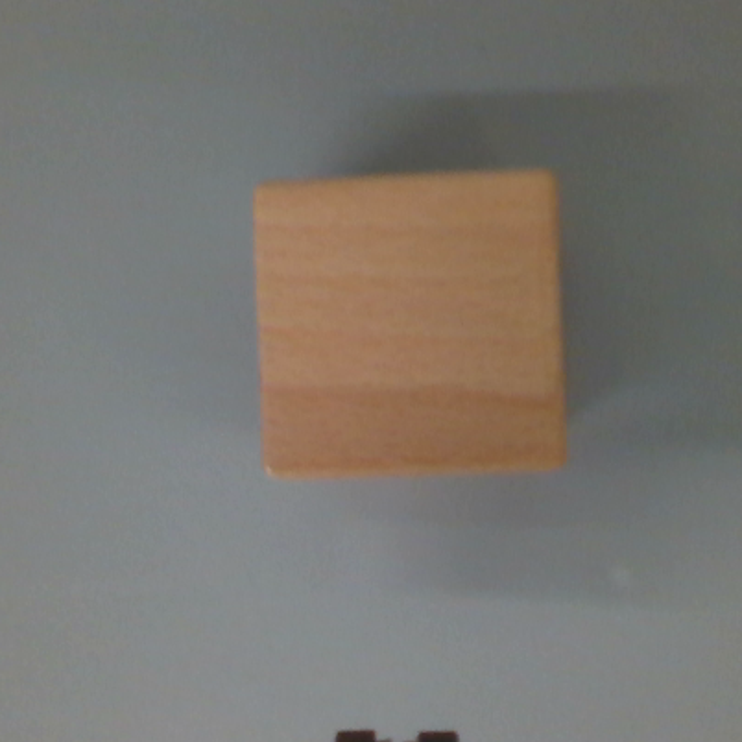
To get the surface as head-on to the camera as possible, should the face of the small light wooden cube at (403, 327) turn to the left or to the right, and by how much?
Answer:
turn it to the right by 2 degrees
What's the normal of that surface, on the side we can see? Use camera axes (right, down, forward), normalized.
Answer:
[-0.06, 0.01, -1.00]
